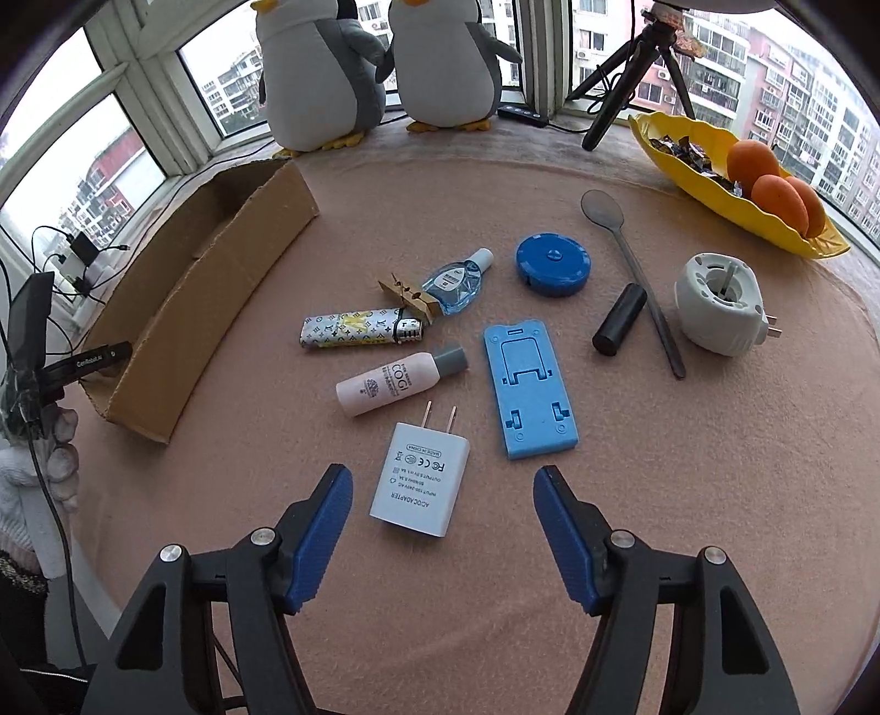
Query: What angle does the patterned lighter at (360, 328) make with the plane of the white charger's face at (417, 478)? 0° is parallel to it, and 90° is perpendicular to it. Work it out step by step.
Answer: Ends: right (422, 323); left (299, 335)
Axis, left to right (right, down, forward): (0.99, -0.05, -0.13)
Other normal: (-0.11, -0.48, -0.87)
Result: 1 deg.
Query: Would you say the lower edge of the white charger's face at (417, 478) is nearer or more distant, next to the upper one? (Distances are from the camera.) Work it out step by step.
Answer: Normal (right, down, forward): (-0.11, -0.48, -0.87)
Result: Nearer.
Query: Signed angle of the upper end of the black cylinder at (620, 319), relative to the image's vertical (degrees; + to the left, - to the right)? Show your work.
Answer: Ends: upper (638, 284); lower (600, 353)
Result: -28
